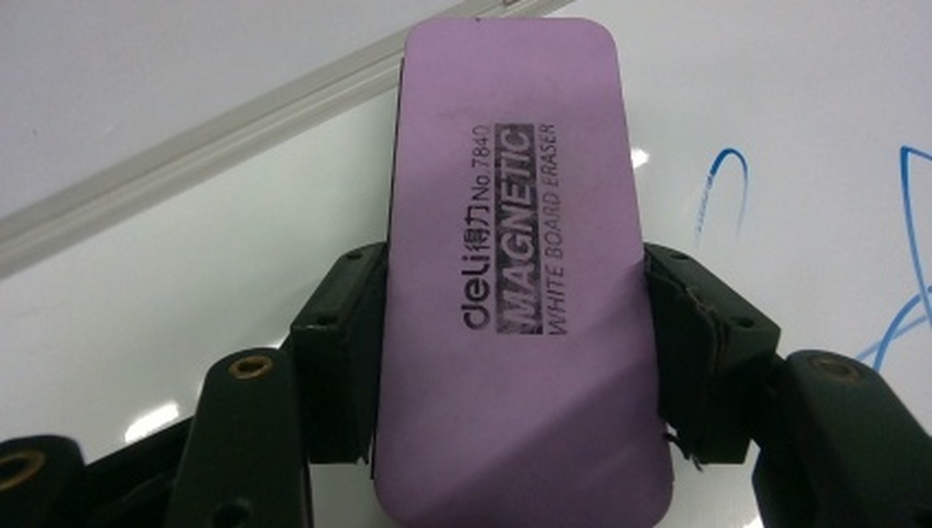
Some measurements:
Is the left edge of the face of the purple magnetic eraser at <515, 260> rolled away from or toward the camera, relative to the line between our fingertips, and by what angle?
1 deg away.

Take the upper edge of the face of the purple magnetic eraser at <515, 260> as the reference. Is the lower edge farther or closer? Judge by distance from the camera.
Closer.

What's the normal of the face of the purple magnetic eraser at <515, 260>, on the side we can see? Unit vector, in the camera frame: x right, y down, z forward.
(-0.01, -0.33, -0.95)

